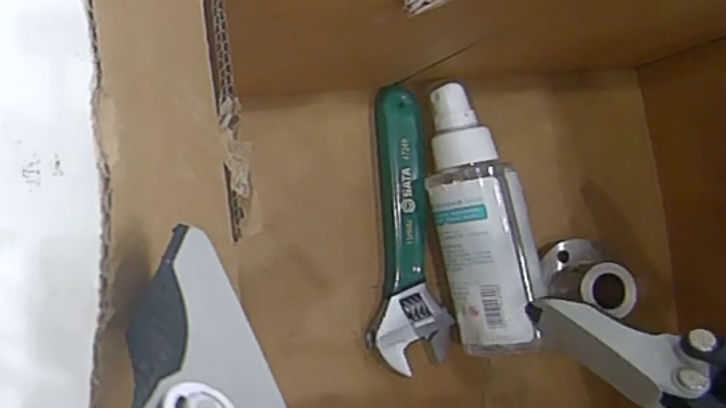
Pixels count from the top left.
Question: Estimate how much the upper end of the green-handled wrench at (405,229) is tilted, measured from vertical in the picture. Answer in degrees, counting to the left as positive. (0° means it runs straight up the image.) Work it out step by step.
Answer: Ends: upper (394,85); lower (412,376)
Result: 4

